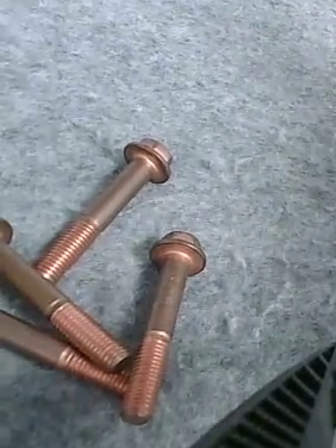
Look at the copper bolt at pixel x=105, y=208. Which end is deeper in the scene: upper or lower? The upper end.
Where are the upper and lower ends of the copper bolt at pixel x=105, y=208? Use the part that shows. x=164, y=145 and x=42, y=276
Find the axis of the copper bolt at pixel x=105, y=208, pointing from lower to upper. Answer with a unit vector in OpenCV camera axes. [0.53, -0.70, 0.48]
